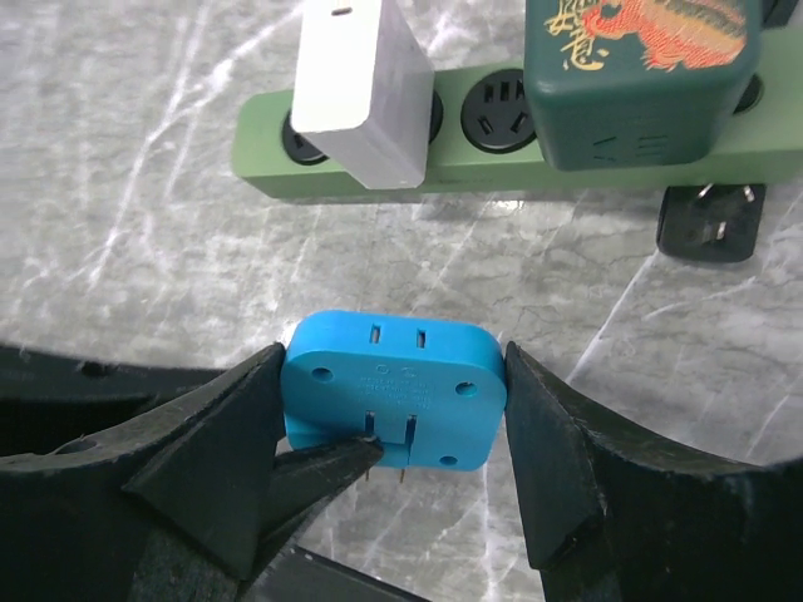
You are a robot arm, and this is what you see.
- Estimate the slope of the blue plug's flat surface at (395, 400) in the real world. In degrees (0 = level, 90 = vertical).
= 44°
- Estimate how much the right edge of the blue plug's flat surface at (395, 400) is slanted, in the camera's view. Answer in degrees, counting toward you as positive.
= 8
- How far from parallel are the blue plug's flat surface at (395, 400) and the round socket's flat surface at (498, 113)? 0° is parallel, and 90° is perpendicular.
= 54°
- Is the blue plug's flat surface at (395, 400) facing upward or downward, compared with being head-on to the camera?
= down
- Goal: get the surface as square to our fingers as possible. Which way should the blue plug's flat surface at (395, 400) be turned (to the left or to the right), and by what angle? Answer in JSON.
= {"turn": "right", "degrees": 3}
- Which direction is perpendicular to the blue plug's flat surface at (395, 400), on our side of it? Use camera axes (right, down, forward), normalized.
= x=-0.07, y=0.71, z=-0.70
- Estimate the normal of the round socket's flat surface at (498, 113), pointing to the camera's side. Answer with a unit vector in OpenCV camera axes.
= x=-0.41, y=-0.12, z=-0.90
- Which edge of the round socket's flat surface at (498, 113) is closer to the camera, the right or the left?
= right
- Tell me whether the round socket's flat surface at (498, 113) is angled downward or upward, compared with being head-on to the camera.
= up
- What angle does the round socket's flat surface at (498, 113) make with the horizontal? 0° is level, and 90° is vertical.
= 10°
